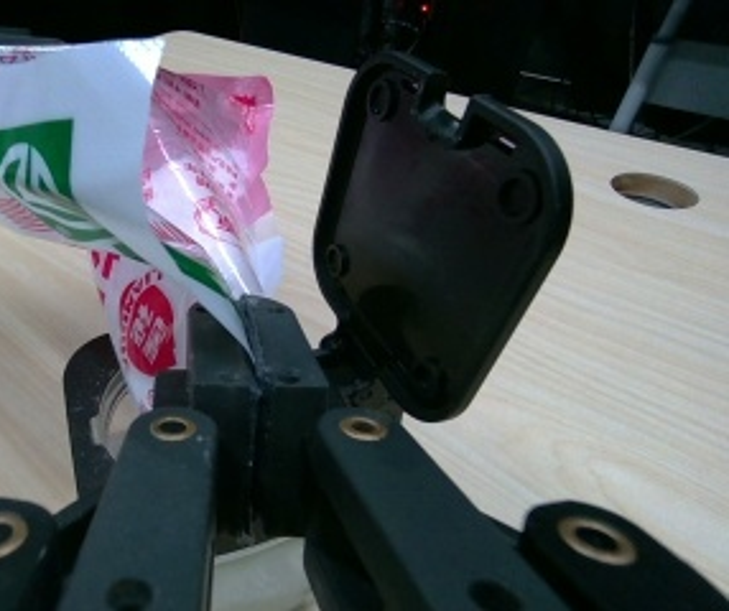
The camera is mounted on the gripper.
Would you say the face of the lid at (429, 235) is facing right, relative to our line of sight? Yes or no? no
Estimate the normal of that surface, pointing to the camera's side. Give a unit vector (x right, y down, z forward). [-0.86, 0.13, -0.49]
